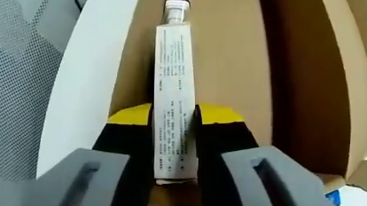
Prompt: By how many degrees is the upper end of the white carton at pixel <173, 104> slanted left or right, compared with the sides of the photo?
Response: 1° left

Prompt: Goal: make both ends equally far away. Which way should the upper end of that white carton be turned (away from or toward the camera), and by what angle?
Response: turn it 15° toward the camera

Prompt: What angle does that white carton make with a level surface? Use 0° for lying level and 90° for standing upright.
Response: 2°

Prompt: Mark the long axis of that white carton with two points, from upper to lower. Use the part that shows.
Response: <172, 23> and <174, 183>

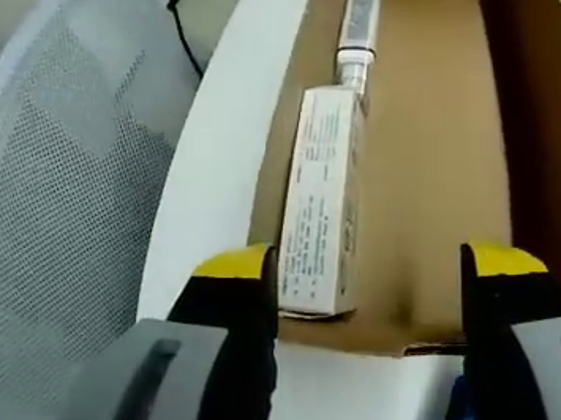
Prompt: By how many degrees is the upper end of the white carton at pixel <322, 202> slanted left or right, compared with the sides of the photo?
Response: 6° right

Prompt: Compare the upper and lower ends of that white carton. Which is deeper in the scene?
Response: upper

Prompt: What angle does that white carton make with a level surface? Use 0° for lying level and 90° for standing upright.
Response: 2°

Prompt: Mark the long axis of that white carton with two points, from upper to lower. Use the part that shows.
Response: <336, 86> and <311, 318>

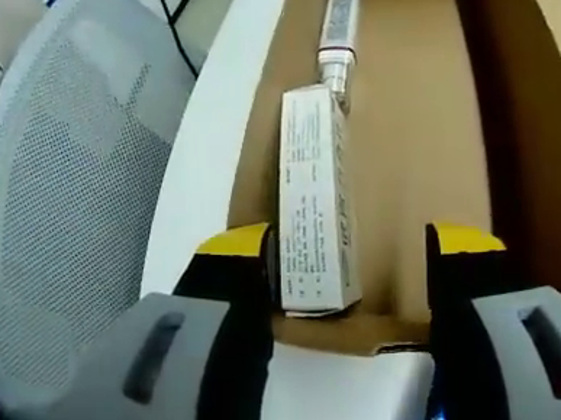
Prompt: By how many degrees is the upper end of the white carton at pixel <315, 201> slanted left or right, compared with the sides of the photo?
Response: 4° left

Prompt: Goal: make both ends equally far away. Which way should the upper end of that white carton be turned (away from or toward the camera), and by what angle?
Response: turn it 14° toward the camera

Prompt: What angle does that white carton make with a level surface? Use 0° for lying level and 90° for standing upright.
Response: 3°

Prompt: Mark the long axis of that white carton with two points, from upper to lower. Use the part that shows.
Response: <309, 86> and <325, 314>

